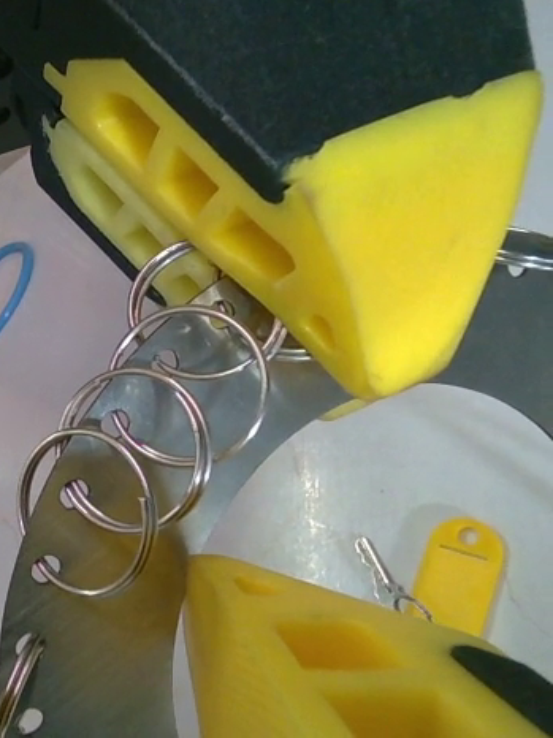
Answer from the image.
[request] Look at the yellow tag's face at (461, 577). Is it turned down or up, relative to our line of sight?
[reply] Up
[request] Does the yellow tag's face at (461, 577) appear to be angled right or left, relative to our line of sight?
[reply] Left
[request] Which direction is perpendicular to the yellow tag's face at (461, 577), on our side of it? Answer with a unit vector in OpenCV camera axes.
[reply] (-0.51, -0.50, -0.70)
